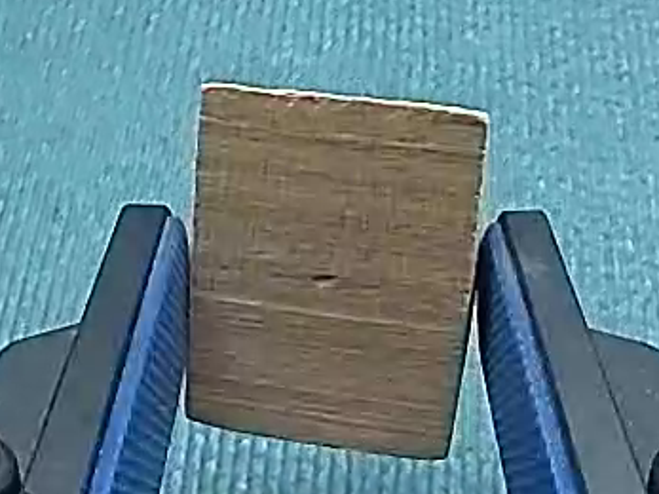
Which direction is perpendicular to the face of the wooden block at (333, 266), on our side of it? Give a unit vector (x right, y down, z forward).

[-0.23, 0.30, -0.93]

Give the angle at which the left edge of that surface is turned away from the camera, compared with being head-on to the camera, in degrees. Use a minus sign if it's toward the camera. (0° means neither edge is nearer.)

14

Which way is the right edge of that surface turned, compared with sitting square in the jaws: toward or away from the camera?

Toward the camera

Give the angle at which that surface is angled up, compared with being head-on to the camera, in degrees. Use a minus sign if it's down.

-19

